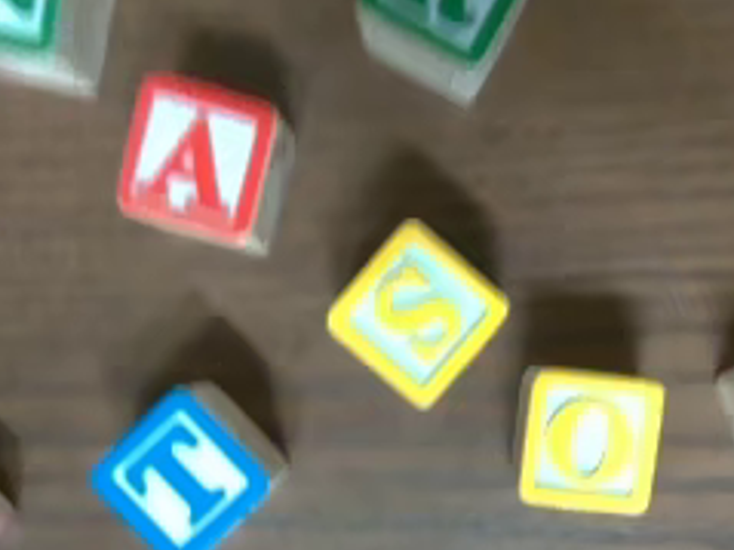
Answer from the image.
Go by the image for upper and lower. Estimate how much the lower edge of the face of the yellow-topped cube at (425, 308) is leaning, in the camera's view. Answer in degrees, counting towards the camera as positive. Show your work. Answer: Normal (right, down, forward): x=-0.07, y=-0.07, z=-0.99
Result: 2
